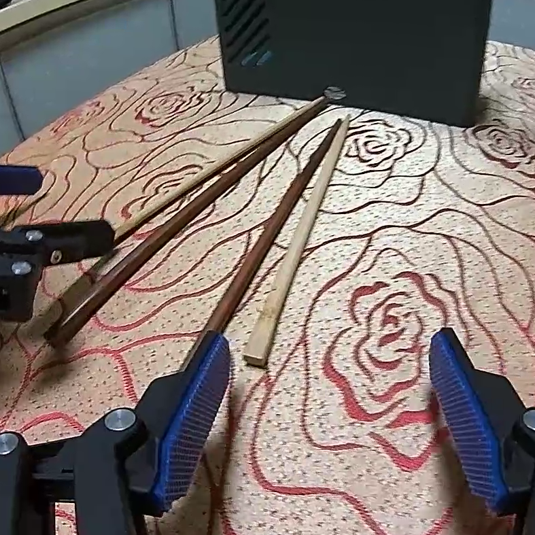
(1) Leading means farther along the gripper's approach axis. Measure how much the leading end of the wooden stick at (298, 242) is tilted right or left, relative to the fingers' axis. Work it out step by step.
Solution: Ends: upper (347, 120); lower (251, 365)
Axis, lower to upper (right, down, forward): x=0.31, y=-0.69, z=0.66
Fingers: x=0.14, y=-0.33, z=0.93
Result: right by 13°
